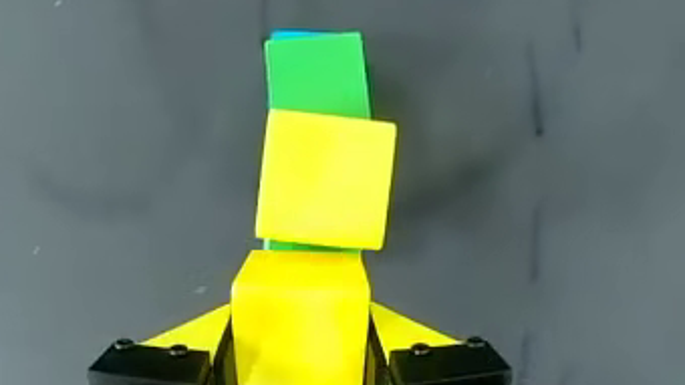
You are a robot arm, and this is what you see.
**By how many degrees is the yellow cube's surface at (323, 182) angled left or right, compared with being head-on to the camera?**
2 degrees right

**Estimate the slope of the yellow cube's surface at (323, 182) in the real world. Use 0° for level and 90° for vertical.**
0 degrees

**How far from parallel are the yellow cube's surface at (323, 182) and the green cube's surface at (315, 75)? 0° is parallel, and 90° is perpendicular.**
1 degree

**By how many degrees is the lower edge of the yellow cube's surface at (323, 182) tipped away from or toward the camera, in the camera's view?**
4 degrees away from the camera

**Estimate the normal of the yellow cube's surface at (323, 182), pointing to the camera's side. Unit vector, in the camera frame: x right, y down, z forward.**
[0.08, 0.09, -0.99]

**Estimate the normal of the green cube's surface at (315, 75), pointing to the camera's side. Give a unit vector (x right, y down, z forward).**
[0.09, 0.10, -0.99]

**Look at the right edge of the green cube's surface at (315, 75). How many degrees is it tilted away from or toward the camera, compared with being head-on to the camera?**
2 degrees away from the camera

